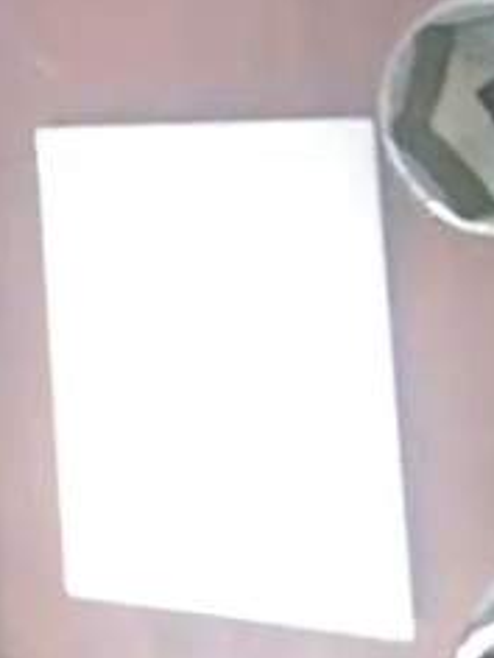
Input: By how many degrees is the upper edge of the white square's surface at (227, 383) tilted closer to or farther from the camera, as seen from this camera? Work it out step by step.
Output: Normal (right, down, forward): [-0.37, 0.15, -0.92]
Result: 11° closer.
